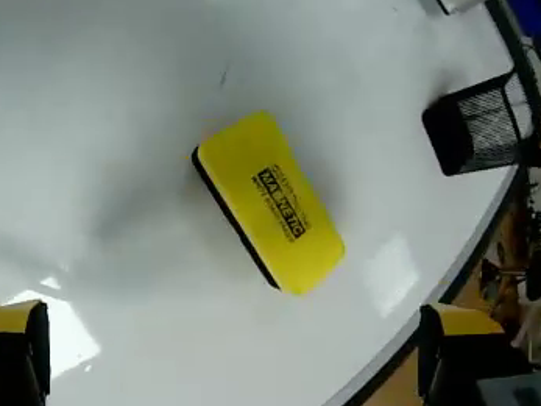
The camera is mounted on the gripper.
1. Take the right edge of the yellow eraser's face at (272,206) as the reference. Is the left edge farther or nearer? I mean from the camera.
Nearer
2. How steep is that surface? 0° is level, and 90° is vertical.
2°
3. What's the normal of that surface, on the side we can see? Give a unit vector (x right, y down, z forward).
(0.39, -0.04, -0.92)
